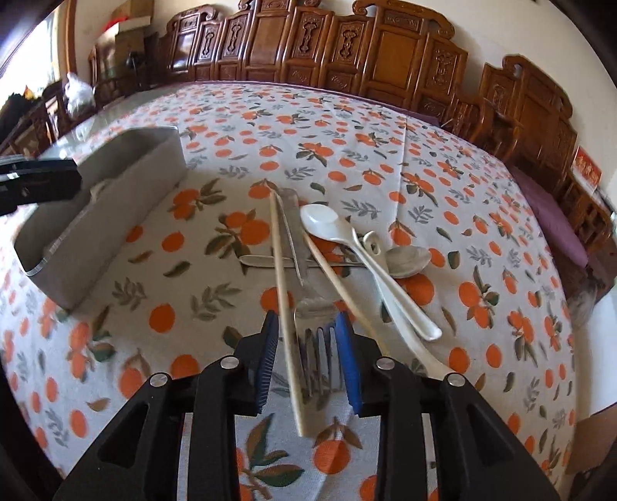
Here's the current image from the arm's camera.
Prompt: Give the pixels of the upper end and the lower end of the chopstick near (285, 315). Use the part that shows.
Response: (272, 191) and (303, 436)

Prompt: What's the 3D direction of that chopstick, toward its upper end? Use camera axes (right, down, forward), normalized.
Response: [-0.16, -0.78, 0.60]

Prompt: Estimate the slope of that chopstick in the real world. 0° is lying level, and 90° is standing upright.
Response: 1°.

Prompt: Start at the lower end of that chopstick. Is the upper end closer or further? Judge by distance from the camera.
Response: Further.

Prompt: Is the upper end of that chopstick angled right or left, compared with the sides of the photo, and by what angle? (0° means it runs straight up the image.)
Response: Left by 7°.

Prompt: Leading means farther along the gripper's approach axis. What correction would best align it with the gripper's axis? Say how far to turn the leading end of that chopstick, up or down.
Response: Turn it down by 40°.

